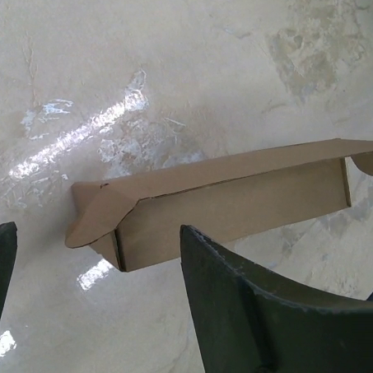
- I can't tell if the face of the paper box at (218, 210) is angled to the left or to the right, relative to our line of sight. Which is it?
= Right.
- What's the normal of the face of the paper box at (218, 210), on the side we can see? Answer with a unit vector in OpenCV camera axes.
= (0.50, 0.01, -0.87)
